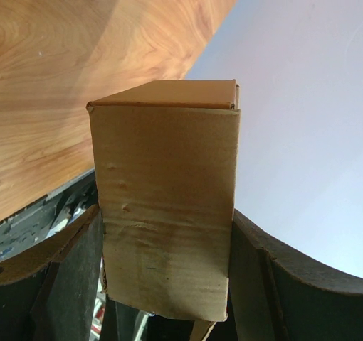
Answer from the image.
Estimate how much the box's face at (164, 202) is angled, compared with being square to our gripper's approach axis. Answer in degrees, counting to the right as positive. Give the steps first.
Normal (right, down, forward): [-0.18, 0.39, -0.90]
Fingers: [-0.02, -0.77, 0.64]
Result: -14

